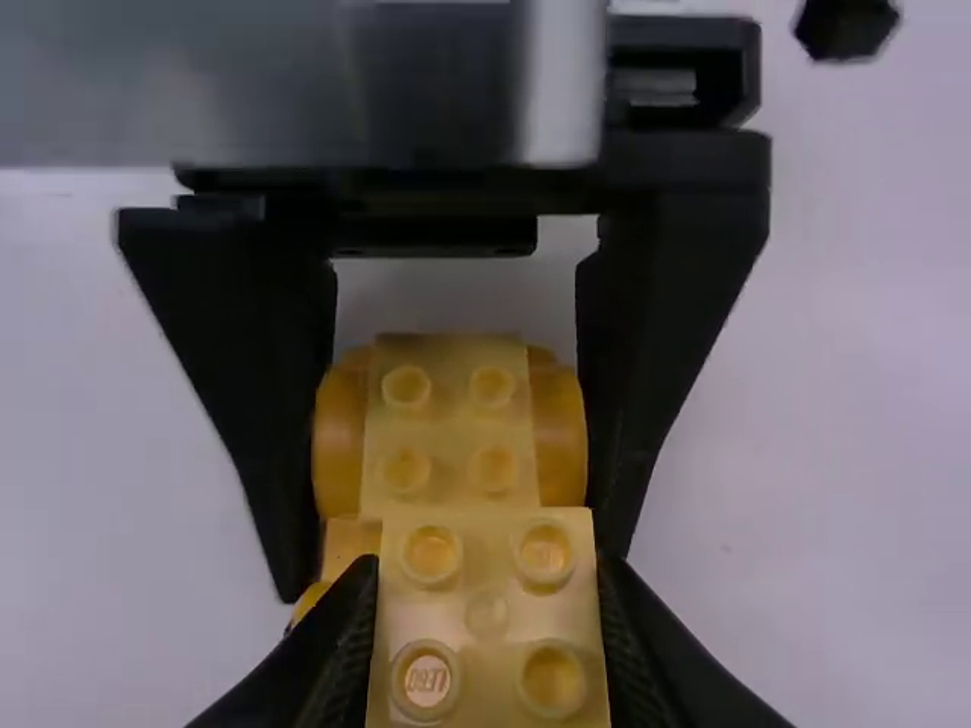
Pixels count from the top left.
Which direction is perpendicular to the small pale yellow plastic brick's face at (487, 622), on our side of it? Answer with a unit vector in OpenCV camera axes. x=0.05, y=-0.51, z=-0.86
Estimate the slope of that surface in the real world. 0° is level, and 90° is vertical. 0°
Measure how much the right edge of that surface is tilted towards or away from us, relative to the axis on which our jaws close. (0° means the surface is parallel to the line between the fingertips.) 4° away from us
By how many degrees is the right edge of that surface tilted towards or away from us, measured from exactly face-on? 3° away from us
